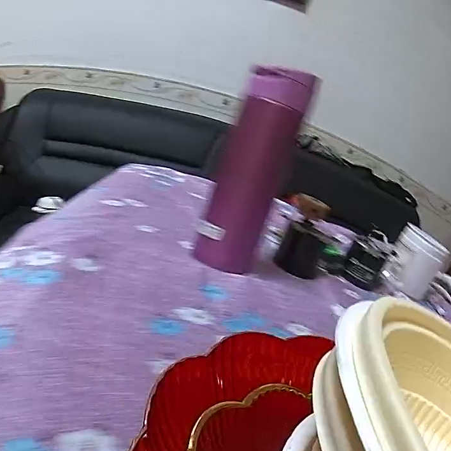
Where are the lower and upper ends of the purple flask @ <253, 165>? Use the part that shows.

<215, 268> and <291, 67>

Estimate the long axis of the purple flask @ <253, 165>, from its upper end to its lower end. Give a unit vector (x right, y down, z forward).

(-0.34, 0.93, 0.17)

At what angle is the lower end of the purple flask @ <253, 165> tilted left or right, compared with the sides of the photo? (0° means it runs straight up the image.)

21 degrees left

